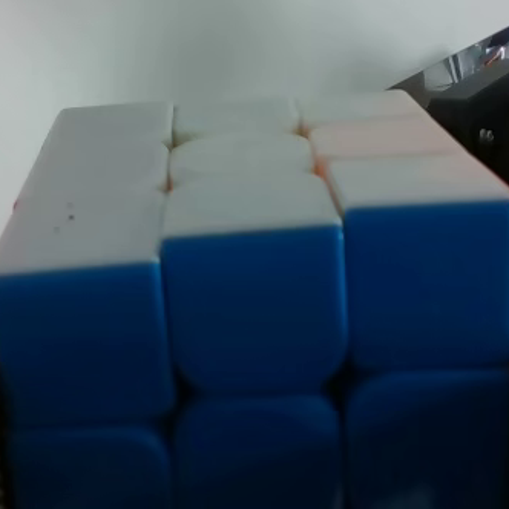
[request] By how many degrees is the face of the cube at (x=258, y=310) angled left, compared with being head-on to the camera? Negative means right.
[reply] -5
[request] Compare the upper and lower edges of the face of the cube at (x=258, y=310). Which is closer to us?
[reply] upper
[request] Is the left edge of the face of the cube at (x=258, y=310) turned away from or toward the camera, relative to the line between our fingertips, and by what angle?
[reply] toward by 2 deg
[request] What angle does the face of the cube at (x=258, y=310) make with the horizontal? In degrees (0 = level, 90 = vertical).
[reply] 41 deg
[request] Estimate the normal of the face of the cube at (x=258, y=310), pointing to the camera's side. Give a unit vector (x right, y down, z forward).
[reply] [0.07, 0.36, -0.93]
